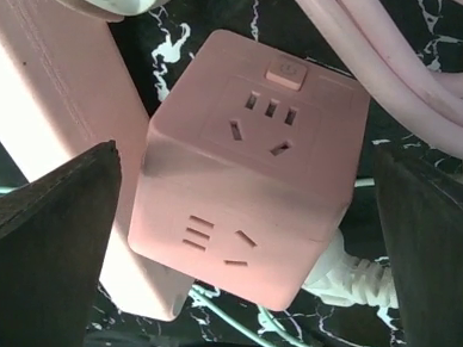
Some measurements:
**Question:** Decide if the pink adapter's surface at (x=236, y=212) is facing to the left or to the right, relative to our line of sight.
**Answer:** Left.

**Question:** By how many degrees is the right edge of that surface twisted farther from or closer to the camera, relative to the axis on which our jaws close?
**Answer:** 16° closer.

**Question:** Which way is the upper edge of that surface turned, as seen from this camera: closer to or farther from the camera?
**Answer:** Closer.

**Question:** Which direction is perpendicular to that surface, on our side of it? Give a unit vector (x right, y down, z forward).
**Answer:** [-0.29, 0.65, -0.71]

